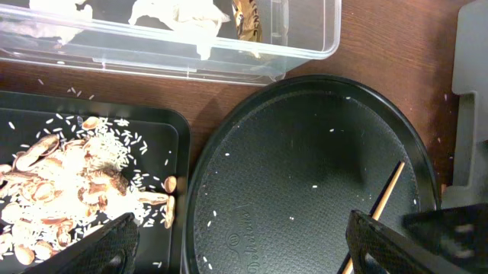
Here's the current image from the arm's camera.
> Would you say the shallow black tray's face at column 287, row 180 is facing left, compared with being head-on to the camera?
Nope
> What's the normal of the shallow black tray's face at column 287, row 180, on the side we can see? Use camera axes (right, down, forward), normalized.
[0.28, -0.06, -0.96]
